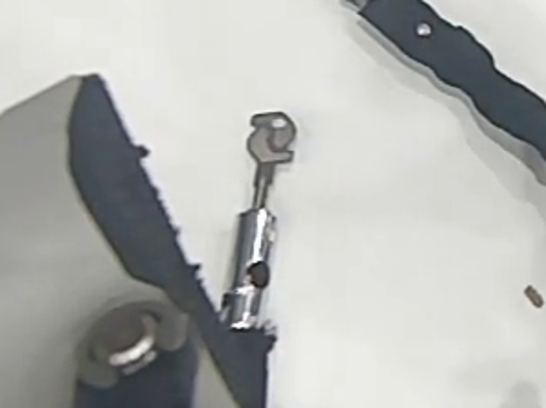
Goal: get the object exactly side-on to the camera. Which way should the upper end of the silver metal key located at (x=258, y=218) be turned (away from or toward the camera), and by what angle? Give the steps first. Ends: upper (x=276, y=111); lower (x=240, y=328)
Axis, lower to upper (right, down, forward): (0.13, -0.92, 0.38)
Result: turn it 22 degrees toward the camera
